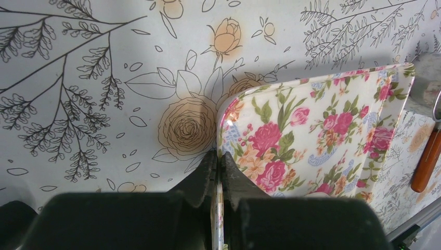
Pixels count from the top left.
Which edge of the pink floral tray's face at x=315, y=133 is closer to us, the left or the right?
The left edge

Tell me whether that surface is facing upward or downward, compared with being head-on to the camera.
Downward

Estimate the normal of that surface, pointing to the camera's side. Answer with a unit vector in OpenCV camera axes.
x=0.47, y=0.36, z=-0.81

